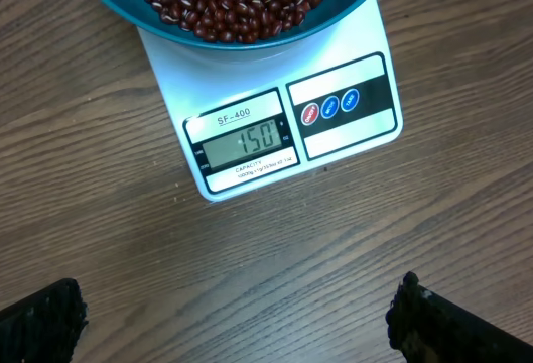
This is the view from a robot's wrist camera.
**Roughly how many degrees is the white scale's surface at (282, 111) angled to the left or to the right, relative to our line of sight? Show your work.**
Normal (right, down, forward): (0.13, 0.24, -0.96)
Result: 10 deg right

